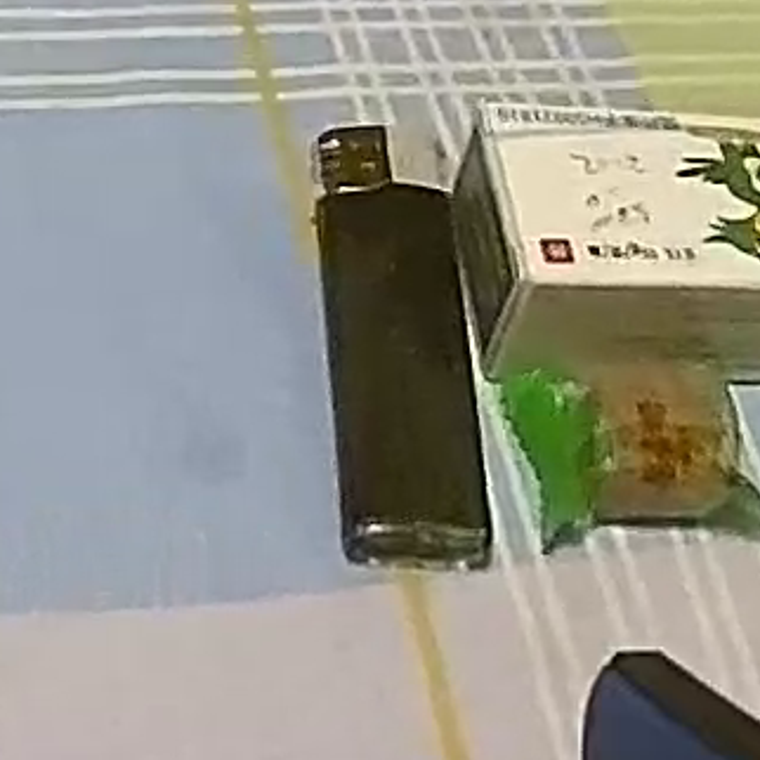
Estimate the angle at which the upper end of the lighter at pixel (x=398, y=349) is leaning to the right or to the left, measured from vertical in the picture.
To the left by 7 deg
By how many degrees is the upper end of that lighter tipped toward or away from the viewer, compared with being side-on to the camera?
Away from the viewer by 33 deg
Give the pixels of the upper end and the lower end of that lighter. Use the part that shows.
(x=367, y=125) and (x=425, y=573)
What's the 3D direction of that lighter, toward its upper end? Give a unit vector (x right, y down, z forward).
x=-0.10, y=-0.84, z=0.53
